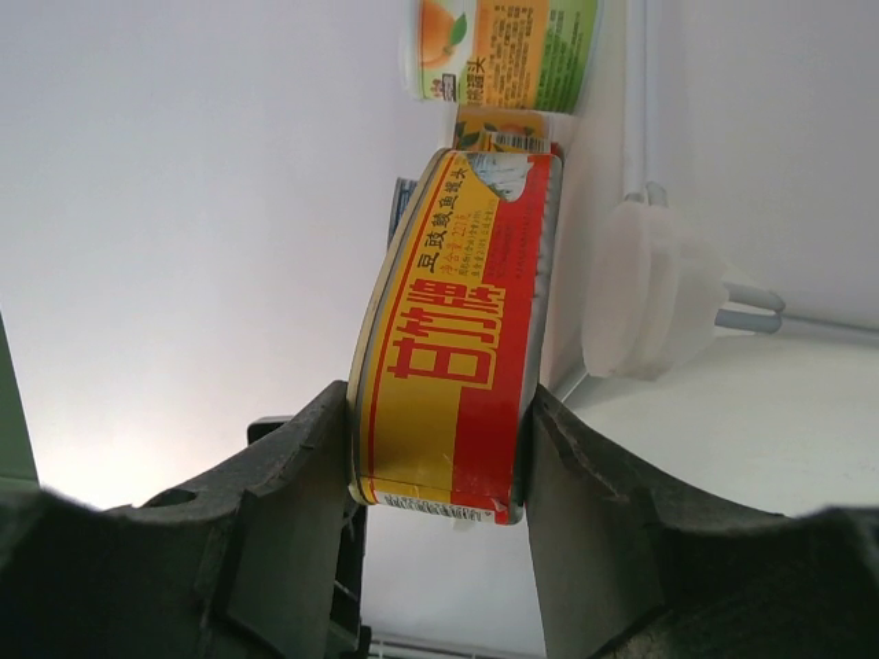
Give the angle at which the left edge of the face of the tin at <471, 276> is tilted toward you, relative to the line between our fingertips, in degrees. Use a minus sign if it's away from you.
-2

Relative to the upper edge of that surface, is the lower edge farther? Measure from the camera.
No.

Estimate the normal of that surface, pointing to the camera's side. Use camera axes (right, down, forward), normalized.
(-0.03, -0.54, -0.84)

